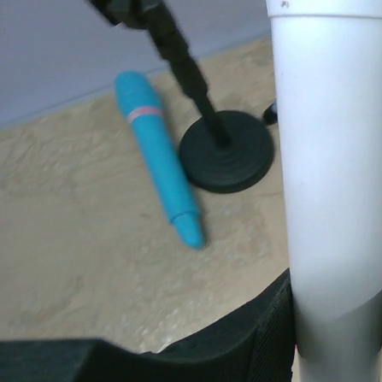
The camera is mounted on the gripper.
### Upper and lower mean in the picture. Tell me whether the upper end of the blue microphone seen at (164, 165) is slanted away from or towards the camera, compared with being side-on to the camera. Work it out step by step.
Ends: upper (127, 71); lower (197, 249)
Axis, lower to upper (right, down, forward): x=-0.30, y=-0.83, z=0.48
Result: away from the camera

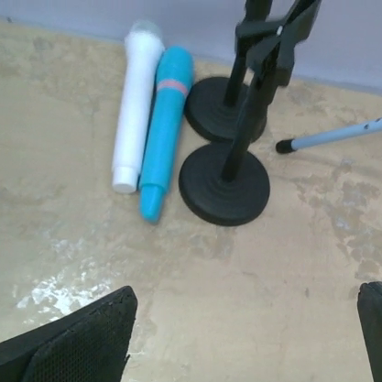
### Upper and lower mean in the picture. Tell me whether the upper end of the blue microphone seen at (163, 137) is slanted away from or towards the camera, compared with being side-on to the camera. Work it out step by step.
Ends: upper (179, 47); lower (148, 222)
Axis, lower to upper (right, down, forward): x=0.12, y=-0.88, z=0.45
Result: away from the camera

